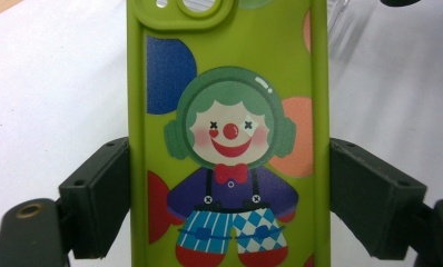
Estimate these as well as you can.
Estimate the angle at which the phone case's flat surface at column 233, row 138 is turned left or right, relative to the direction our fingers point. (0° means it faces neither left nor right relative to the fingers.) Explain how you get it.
Normal (right, down, forward): (0.06, 0.00, -1.00)
Fingers: (-0.06, -0.30, 0.95)
Result: 0 degrees
